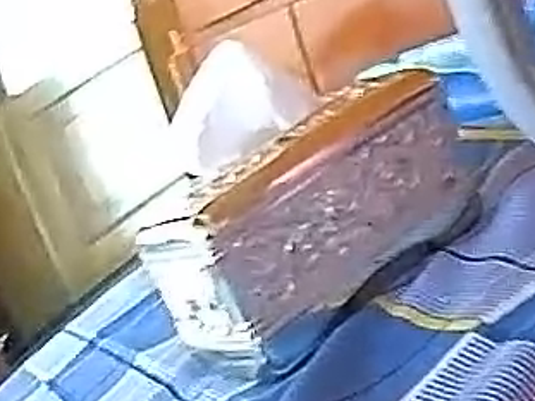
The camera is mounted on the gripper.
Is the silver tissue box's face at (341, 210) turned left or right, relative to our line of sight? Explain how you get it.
Normal (right, down, forward): [0.41, -0.06, -0.91]
Result: right
